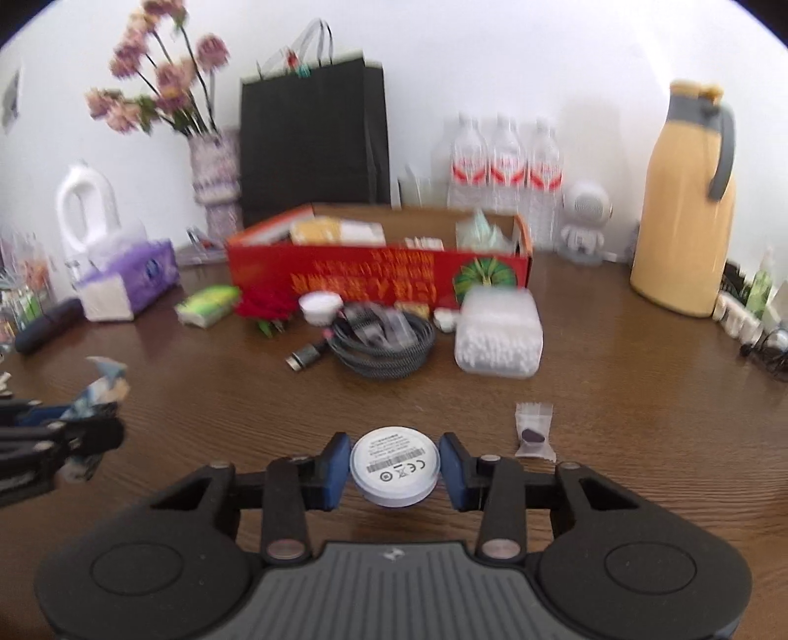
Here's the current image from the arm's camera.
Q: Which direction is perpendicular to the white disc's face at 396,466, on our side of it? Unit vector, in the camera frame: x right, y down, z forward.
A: (-0.03, -0.87, -0.49)
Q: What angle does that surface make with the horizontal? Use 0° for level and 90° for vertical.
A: 2 deg.
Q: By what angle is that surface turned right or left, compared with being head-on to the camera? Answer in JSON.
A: {"direction": "left", "degrees": 2}
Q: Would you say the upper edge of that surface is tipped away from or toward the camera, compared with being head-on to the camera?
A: Away.
